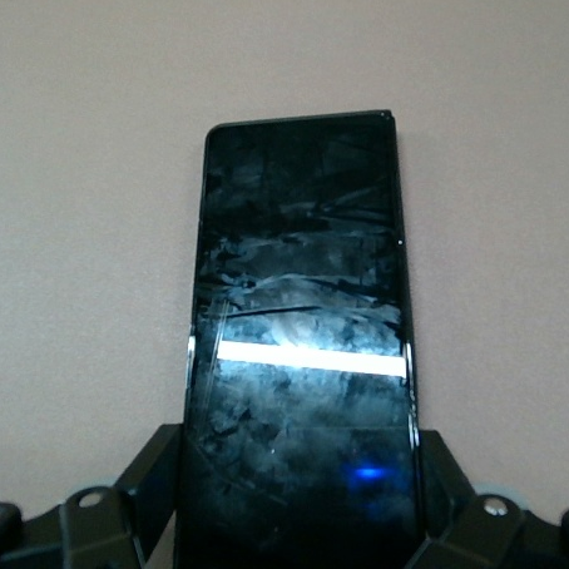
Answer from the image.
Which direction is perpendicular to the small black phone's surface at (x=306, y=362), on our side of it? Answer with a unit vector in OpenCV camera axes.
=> [-0.19, -0.30, -0.94]
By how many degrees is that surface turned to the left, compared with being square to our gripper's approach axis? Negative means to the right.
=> 6
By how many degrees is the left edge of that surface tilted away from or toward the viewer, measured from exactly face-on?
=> Away from the viewer by 9 degrees.
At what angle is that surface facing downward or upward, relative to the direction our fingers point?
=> Upward by 26 degrees.
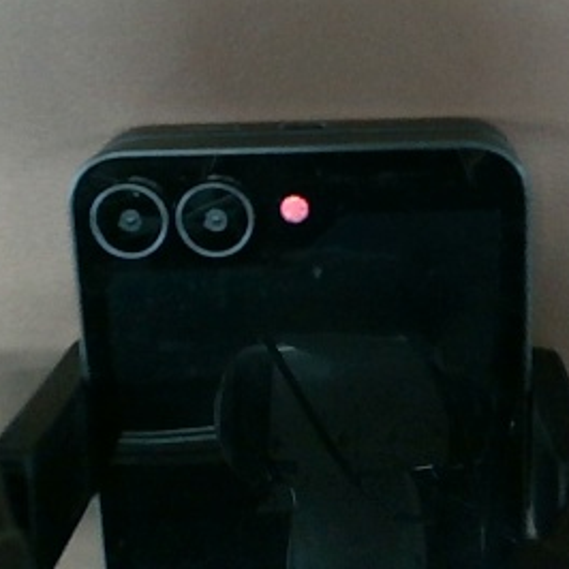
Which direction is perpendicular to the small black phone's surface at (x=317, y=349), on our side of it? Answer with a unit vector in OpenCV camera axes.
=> [-0.10, 0.41, -0.91]
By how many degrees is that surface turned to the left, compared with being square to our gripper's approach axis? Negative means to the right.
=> 0
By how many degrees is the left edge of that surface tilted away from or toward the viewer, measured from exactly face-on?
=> Away from the viewer by 4 degrees.
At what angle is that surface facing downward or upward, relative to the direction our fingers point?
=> Downward by 4 degrees.
